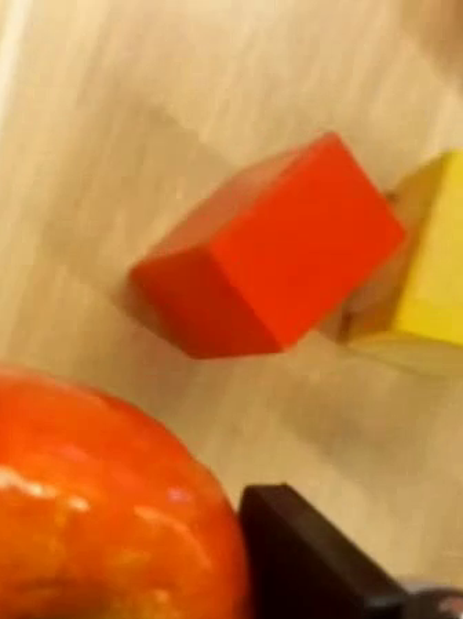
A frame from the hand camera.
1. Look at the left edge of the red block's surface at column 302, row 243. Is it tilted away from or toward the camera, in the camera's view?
toward the camera
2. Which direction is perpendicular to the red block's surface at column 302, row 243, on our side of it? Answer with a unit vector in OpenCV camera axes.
x=0.52, y=-0.05, z=-0.85
